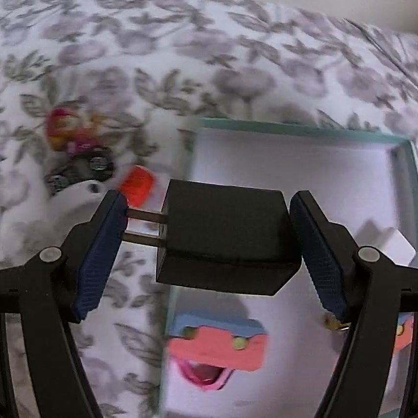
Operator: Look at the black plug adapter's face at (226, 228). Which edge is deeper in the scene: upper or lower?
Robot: The upper edge.
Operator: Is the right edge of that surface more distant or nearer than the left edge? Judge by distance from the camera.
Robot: More distant.
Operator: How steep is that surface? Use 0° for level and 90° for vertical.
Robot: 12°.
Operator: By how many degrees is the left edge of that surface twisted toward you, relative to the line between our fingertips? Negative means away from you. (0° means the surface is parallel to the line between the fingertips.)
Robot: 6
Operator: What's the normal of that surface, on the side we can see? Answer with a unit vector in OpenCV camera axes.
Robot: (0.12, -0.42, -0.90)
